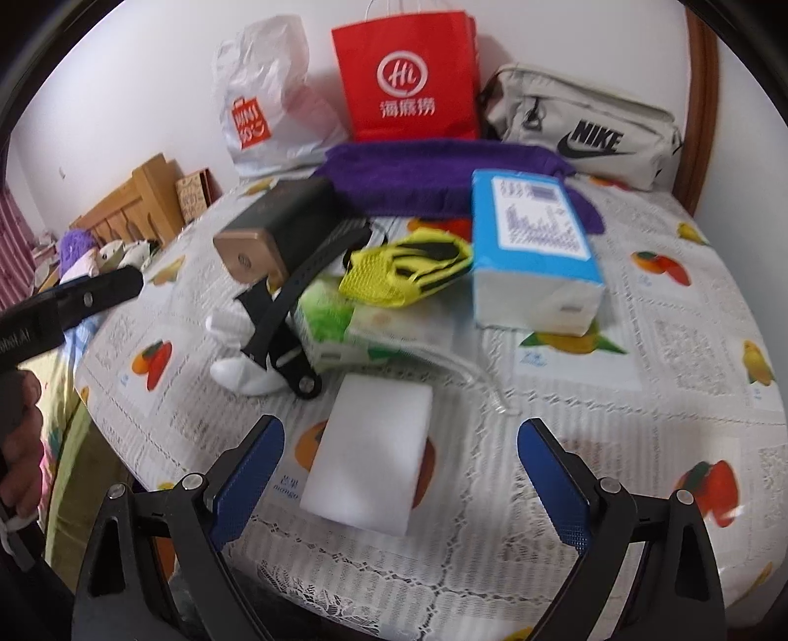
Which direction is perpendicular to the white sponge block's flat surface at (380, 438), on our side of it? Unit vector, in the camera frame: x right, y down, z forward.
x=-0.07, y=-0.66, z=-0.75

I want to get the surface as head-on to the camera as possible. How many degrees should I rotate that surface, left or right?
Turn it 7 degrees right

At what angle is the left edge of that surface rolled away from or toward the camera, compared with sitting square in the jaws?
3 degrees away from the camera

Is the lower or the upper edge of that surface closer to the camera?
The lower edge

